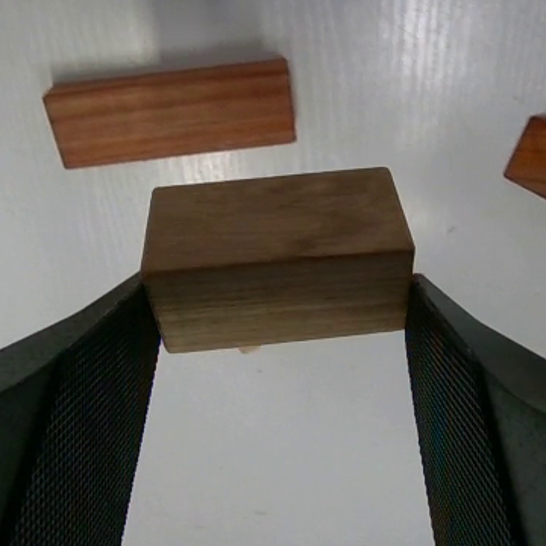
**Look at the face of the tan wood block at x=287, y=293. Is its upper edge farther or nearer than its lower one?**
Nearer.

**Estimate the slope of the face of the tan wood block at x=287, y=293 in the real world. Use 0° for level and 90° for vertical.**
6 degrees.

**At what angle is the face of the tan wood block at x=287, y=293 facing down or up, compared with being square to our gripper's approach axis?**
13 degrees up.

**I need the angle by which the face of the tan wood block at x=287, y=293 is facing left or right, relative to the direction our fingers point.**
6 degrees right.

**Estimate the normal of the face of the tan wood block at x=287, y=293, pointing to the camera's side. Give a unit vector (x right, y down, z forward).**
x=0.05, y=0.68, z=-0.74

